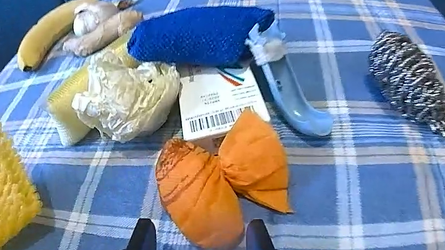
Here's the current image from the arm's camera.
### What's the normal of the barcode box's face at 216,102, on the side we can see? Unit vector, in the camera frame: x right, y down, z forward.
x=-0.16, y=-0.65, z=-0.74

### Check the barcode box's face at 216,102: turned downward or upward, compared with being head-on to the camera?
Upward.

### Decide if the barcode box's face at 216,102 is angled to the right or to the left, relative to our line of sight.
To the left.

